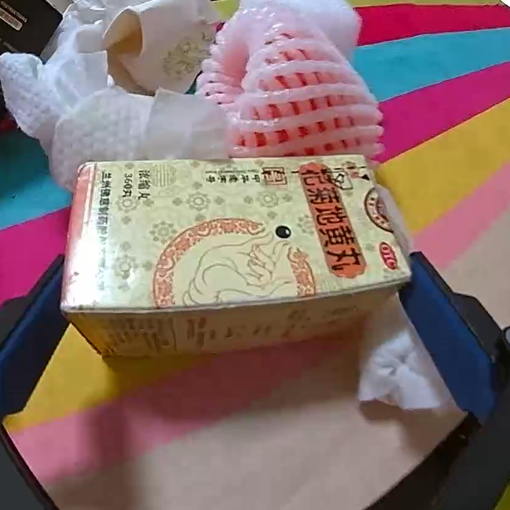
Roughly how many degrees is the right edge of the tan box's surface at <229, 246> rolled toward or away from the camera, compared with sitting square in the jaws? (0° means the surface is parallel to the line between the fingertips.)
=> away by 5 degrees
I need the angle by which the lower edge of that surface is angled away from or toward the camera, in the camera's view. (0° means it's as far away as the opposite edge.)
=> toward by 28 degrees
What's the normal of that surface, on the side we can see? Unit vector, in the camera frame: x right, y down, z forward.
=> [0.14, -0.46, -0.88]
